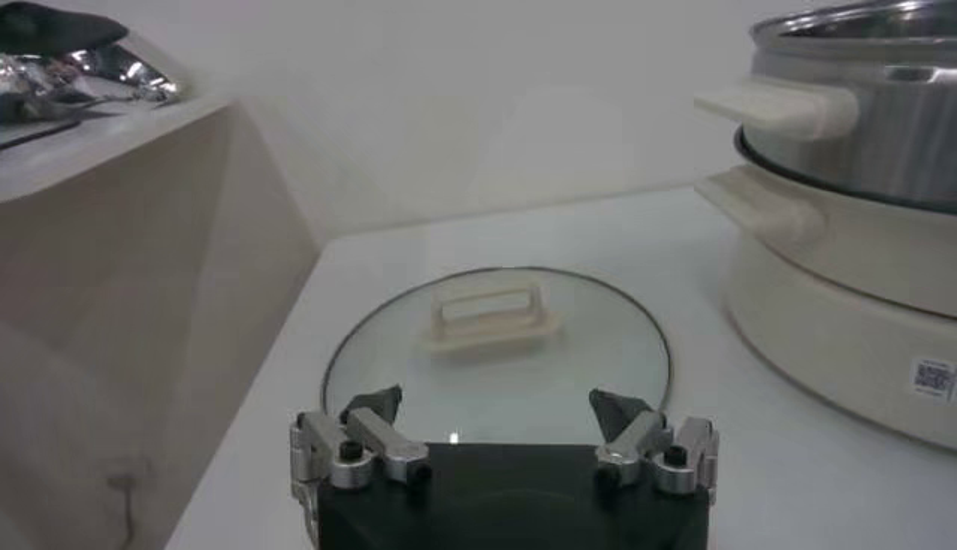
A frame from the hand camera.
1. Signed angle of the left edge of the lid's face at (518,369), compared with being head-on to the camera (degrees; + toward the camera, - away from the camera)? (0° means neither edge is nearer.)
-6
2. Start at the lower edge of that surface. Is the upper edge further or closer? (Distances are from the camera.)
further
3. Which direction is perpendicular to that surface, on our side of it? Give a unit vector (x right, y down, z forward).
[-0.12, -0.84, -0.52]
